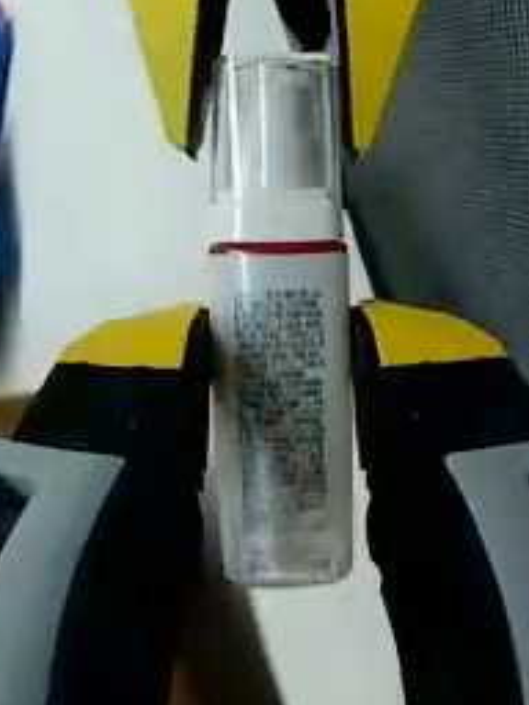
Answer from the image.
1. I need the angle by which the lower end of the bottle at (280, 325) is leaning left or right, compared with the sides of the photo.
right by 2 degrees
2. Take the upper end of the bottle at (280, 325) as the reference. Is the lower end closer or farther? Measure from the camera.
farther
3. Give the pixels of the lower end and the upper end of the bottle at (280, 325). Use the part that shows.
(288, 584) and (274, 57)
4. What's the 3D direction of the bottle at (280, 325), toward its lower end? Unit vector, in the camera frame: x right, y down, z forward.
[0.02, 0.98, 0.18]
